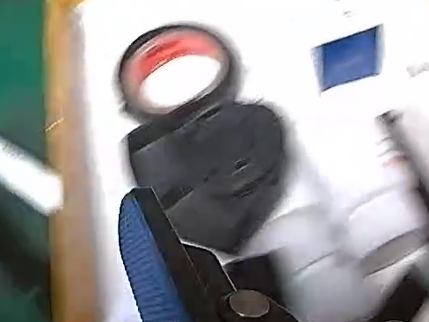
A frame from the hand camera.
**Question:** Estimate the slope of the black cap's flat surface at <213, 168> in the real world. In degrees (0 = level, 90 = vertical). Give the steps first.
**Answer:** Normal (right, down, forward): (-0.26, -0.59, -0.77)
Up: (-0.16, -0.55, -0.82)
Result: 7°

